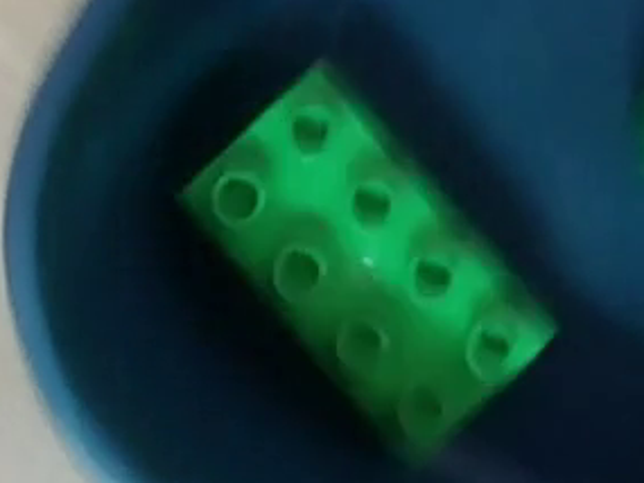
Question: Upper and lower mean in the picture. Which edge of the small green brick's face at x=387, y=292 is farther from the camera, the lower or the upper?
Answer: lower

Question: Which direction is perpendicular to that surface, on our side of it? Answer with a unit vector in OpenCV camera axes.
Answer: x=-0.13, y=0.23, z=-0.96

